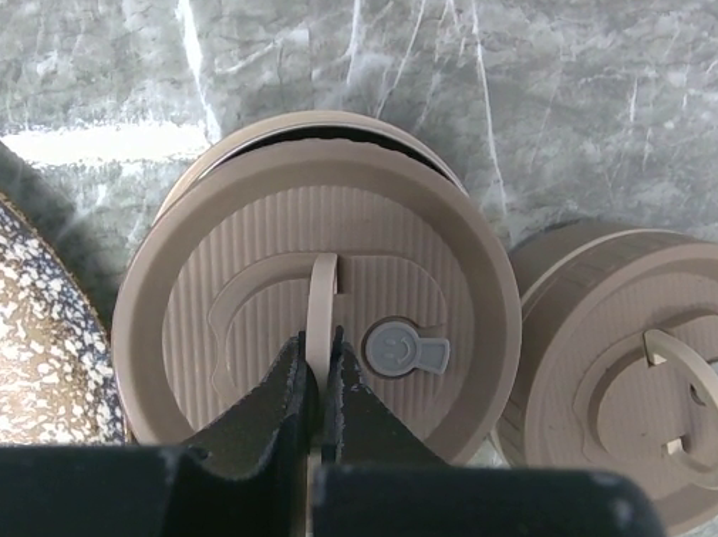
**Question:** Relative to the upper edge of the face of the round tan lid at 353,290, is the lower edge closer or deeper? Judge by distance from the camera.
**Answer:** Deeper.

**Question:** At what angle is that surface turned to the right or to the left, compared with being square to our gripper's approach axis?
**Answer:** Right by 8°.

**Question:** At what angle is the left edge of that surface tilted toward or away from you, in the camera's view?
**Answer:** Toward by 6°.

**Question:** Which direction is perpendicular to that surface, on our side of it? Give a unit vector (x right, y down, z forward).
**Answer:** x=0.11, y=0.15, z=-0.98

